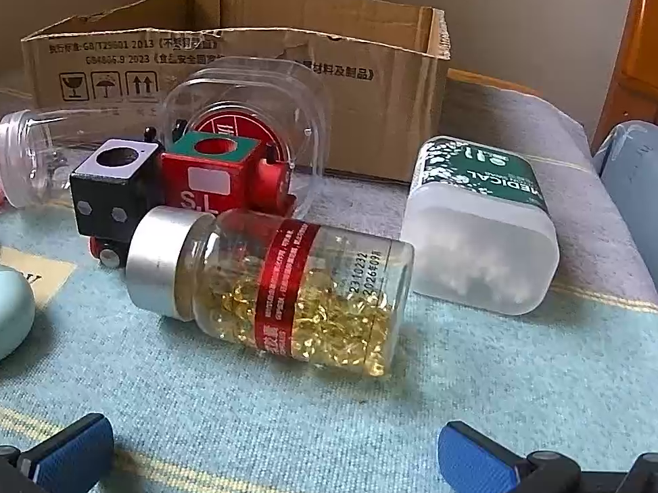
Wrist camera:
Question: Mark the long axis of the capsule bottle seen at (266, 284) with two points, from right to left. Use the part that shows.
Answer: (402, 319) and (129, 249)

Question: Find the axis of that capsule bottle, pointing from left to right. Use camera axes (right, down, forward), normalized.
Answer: [0.96, 0.23, -0.16]

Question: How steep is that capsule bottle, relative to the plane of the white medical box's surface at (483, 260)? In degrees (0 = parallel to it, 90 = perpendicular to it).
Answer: 2°

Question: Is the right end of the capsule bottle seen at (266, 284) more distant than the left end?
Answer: no

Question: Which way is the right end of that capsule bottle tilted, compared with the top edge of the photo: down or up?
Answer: down

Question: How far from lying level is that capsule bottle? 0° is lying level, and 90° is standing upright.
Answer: 0°

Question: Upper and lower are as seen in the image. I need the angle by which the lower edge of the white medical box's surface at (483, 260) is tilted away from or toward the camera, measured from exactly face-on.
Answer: away by 28°

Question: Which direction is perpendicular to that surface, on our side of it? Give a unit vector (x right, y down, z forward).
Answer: [-0.22, 0.45, -0.86]

